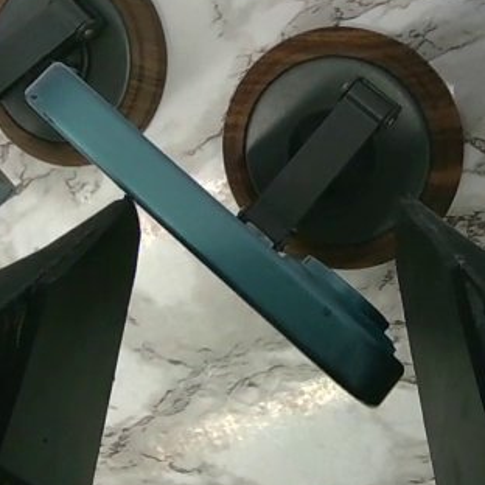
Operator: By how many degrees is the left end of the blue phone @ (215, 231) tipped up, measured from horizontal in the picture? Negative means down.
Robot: 40
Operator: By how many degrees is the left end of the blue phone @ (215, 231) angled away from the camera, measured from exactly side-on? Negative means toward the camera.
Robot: 7
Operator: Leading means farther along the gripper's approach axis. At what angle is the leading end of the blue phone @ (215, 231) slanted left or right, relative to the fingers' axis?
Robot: 54° left
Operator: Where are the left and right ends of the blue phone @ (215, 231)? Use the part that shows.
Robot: (36, 80) and (396, 381)
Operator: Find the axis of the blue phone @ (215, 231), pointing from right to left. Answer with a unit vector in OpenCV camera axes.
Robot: (-0.77, -0.63, 0.07)
